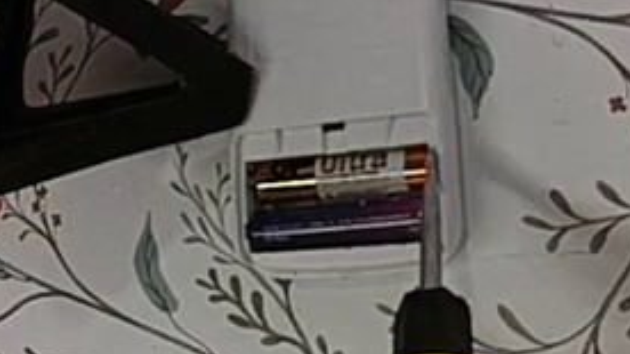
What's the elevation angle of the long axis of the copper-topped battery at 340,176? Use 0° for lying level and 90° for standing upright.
2°.
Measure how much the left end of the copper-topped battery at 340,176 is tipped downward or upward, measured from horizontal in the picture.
Down by 6°.
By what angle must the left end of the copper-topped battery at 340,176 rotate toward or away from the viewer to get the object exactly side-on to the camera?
Turn it toward the viewer by 20°.
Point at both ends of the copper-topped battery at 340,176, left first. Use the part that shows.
250,186 and 430,166
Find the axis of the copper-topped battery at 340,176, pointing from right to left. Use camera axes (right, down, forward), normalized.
[-0.92, 0.10, 0.38]
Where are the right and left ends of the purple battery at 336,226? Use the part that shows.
425,217 and 247,233
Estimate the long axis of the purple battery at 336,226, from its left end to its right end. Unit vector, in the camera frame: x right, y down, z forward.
[0.92, -0.10, -0.37]
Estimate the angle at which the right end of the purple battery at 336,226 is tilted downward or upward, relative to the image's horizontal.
Up by 5°.
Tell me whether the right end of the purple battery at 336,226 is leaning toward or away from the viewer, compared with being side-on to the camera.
Toward.
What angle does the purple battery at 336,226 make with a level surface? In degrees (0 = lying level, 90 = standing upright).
3°.
